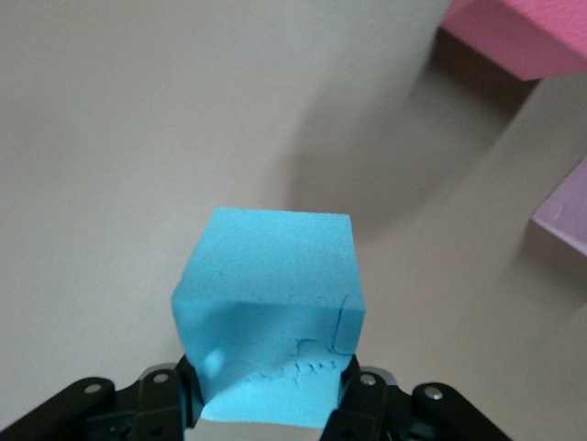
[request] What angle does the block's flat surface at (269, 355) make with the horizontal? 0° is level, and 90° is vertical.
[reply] 10°
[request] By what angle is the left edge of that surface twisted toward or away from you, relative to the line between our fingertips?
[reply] away from me by 2°
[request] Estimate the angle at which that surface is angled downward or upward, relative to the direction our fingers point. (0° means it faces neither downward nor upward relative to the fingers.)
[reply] downward by 22°
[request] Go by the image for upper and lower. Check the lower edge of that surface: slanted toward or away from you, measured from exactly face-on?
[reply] away from me
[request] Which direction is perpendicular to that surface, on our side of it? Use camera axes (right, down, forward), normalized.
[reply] (-0.04, 0.45, -0.89)
